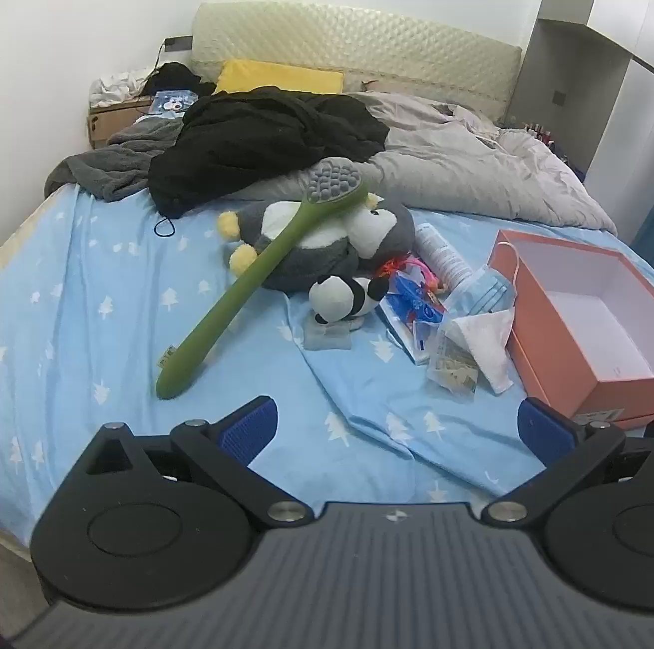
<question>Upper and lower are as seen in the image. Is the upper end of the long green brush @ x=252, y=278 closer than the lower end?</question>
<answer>Nope.</answer>
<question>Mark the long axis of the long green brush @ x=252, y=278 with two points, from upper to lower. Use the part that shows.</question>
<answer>x=357, y=168 and x=159, y=397</answer>
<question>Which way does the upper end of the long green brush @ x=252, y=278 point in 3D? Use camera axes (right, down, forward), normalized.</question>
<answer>(0.53, -0.75, 0.40)</answer>
